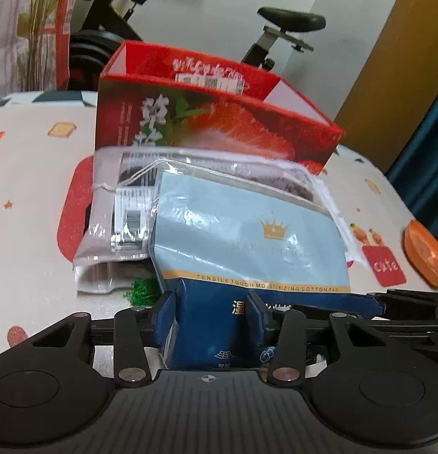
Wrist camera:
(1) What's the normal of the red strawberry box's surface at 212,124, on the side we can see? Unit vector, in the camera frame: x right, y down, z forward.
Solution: [0.19, 0.74, -0.64]
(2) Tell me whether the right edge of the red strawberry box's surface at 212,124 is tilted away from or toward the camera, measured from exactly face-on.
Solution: Away
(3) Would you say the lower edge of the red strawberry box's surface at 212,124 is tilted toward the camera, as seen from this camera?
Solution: No
